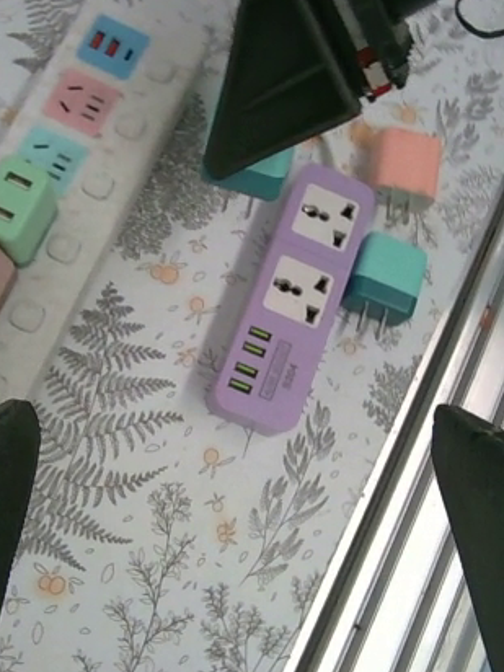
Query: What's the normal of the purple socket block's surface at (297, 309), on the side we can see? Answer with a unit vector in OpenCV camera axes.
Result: [0.20, -0.22, -0.96]
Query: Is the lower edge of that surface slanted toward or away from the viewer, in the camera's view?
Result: Toward.
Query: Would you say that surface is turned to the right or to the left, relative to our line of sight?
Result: Right.
